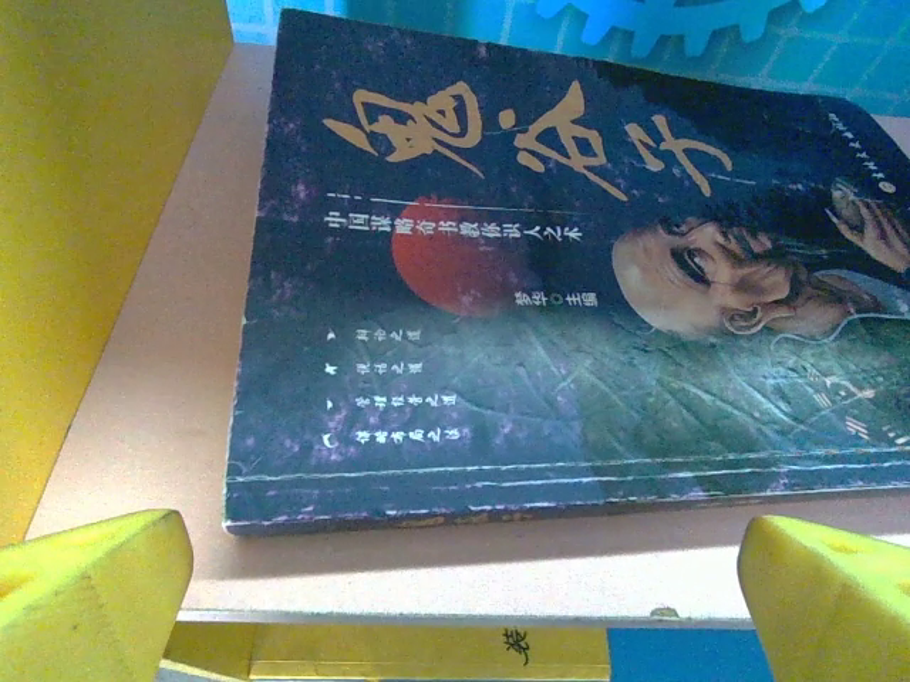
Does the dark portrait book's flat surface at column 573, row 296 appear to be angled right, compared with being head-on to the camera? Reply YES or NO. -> YES
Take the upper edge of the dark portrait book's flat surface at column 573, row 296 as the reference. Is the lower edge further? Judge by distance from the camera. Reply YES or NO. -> NO
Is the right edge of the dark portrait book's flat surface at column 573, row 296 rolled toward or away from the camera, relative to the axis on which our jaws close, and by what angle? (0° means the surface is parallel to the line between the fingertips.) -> 9 degrees away from the camera
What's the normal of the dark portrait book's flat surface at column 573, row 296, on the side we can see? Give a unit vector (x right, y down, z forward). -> [0.13, -0.52, -0.84]
